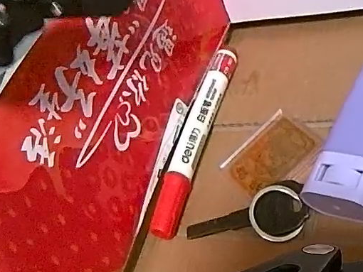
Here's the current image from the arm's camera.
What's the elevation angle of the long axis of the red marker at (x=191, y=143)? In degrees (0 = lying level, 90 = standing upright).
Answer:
1 degree
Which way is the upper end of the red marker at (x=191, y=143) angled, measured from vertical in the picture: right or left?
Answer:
right
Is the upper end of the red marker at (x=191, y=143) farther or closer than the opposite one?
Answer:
farther
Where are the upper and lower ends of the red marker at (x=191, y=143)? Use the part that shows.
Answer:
(x=229, y=49) and (x=160, y=239)
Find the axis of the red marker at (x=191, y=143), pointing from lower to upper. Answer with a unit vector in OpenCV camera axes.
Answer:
[0.34, -0.79, 0.51]
